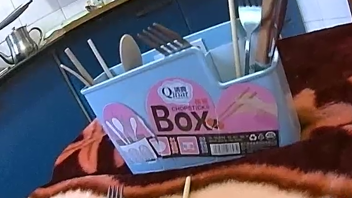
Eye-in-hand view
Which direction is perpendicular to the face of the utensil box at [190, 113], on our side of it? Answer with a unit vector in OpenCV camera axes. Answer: (-0.33, 0.45, -0.83)
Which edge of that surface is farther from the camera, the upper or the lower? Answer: lower
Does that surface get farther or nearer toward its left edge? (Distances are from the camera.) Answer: farther
